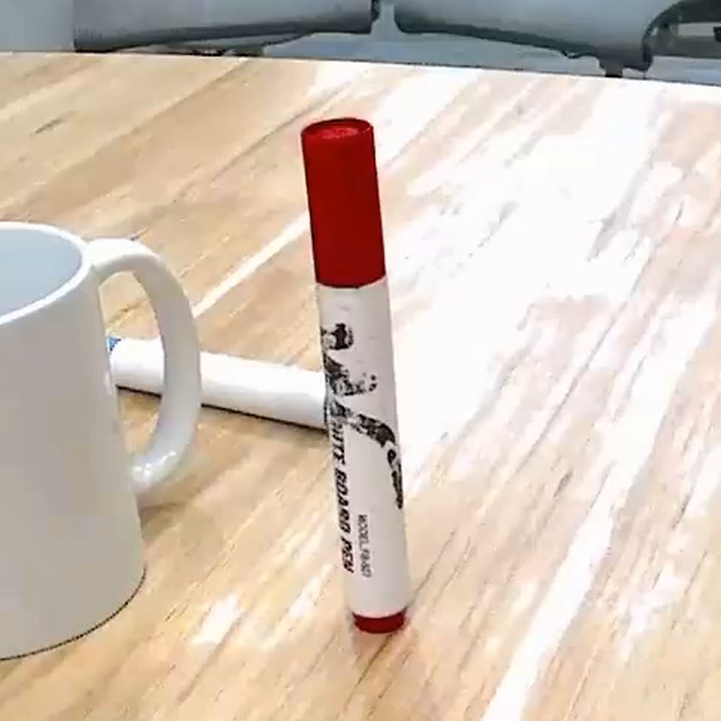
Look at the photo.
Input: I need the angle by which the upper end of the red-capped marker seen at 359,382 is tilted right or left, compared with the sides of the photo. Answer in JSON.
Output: {"direction": "left", "degrees": 6}
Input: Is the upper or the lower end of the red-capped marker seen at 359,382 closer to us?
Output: The upper end.
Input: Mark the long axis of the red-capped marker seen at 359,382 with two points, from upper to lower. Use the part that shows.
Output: 332,119 and 384,632
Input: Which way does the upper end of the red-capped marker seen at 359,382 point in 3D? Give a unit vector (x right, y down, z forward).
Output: x=-0.09, y=-0.91, z=-0.39
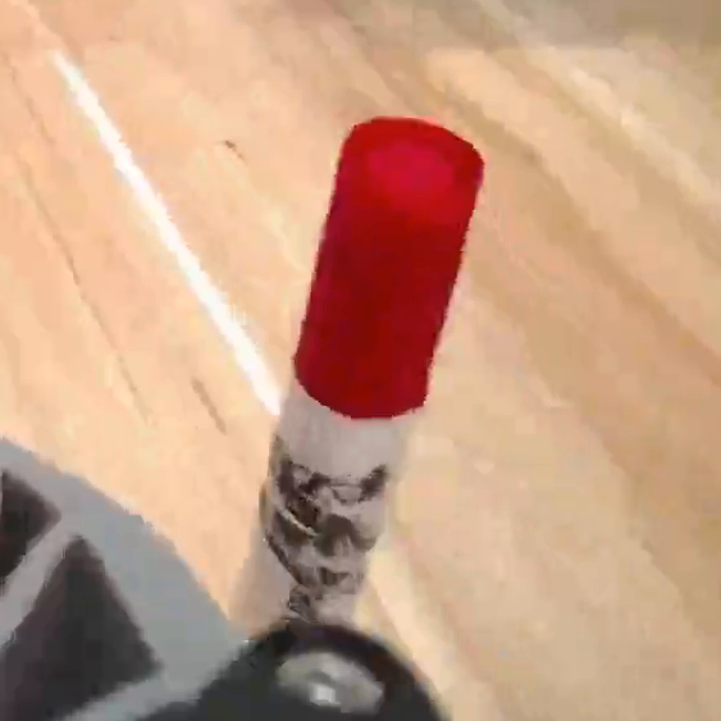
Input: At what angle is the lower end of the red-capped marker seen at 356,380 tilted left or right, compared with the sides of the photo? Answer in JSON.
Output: {"direction": "left", "degrees": 14}
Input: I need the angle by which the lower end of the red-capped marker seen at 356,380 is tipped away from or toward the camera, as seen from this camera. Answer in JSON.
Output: {"direction": "away", "degrees": 41}
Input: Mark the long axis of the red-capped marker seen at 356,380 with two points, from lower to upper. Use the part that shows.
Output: 284,646 and 419,119
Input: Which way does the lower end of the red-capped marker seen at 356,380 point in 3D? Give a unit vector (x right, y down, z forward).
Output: x=-0.20, y=0.76, z=0.62
